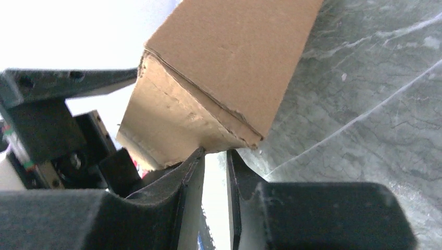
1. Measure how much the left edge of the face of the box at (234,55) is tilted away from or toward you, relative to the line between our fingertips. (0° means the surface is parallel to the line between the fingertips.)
toward by 16 degrees
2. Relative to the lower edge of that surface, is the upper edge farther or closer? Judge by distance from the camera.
farther
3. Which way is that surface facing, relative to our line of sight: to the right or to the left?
right
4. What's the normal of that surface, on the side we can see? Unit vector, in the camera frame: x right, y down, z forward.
x=0.25, y=-0.15, z=-0.96
